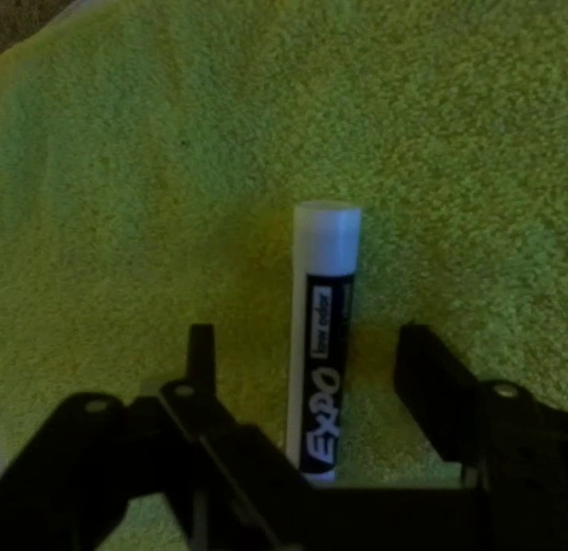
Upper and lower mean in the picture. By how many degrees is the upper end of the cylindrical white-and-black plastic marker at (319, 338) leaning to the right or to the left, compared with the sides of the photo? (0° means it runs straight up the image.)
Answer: Right by 4°.
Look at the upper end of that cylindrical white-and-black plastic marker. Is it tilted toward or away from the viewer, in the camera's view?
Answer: Toward.
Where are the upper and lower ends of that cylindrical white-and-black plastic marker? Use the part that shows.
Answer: (328, 201) and (310, 481)
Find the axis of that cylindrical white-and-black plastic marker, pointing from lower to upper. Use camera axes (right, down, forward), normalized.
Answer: [0.04, -0.96, -0.29]
